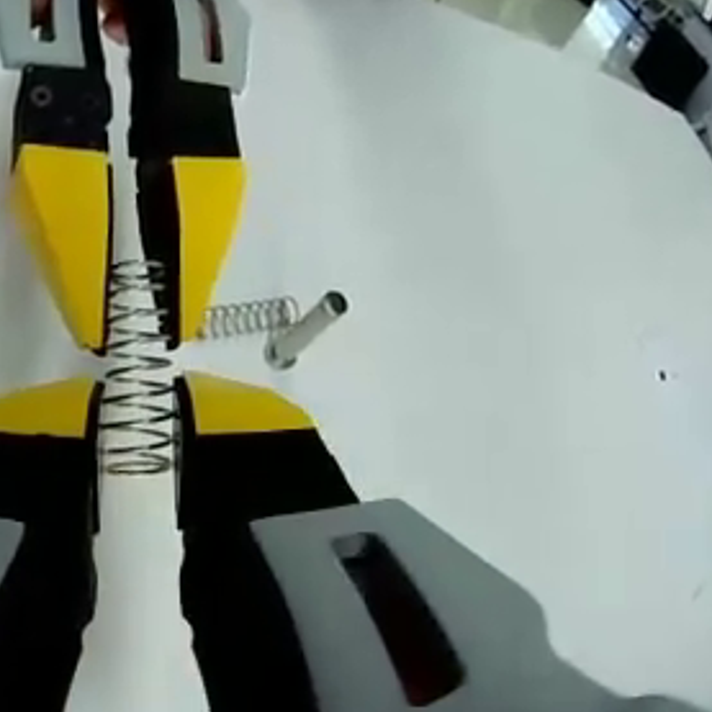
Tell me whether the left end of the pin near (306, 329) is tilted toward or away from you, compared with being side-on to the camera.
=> Away
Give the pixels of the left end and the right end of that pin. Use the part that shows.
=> (267, 362) and (343, 295)
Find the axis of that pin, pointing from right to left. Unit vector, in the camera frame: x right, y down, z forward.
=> [-0.50, 0.35, 0.79]
